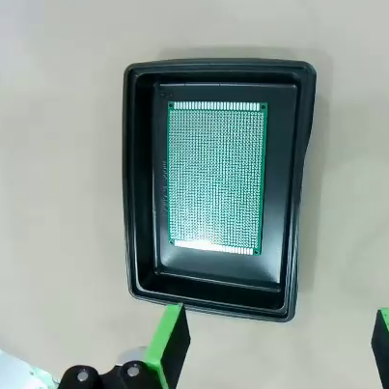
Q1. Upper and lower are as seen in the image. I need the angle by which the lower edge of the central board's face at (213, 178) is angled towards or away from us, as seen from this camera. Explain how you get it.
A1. Normal (right, down, forward): (-0.36, 0.21, -0.91)
Result: Away by 10 degrees.

